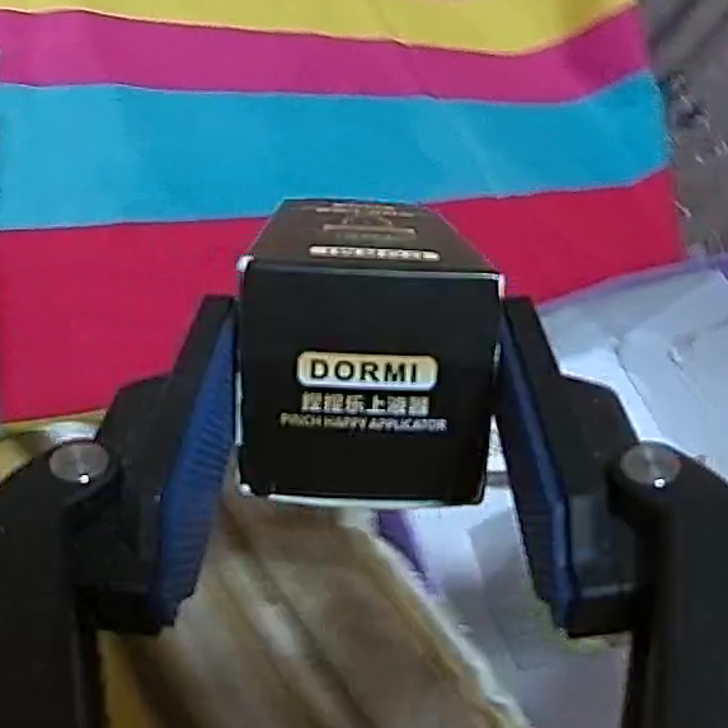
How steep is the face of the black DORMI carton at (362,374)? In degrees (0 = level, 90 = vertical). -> 54 degrees.
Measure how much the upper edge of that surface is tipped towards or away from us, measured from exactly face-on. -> 19 degrees towards.
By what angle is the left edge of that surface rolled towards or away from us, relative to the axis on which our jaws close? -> 0 degrees.
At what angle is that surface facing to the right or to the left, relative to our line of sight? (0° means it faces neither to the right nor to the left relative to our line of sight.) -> 0 degrees.
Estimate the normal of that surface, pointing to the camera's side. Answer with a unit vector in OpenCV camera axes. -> (0.00, 0.32, -0.95)
